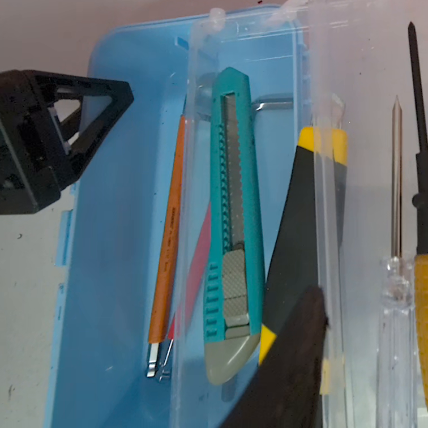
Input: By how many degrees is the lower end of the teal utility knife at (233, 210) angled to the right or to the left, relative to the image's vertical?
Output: To the right by 1 degree
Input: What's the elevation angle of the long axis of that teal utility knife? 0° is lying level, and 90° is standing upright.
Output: 3 degrees
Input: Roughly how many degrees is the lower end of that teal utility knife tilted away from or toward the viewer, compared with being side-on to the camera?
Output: Toward the viewer by 6 degrees
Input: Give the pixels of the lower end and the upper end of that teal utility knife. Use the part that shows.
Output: (235, 380) and (231, 67)
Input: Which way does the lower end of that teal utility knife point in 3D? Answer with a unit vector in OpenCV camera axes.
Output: x=0.06, y=0.99, z=-0.09
